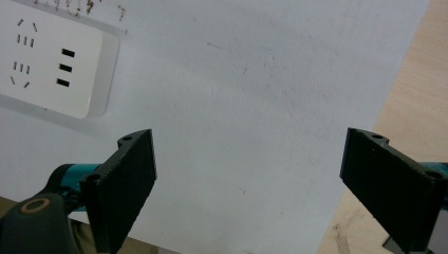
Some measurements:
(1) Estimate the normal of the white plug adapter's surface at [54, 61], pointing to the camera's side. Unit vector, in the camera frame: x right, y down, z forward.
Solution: (-0.06, 0.18, -0.98)
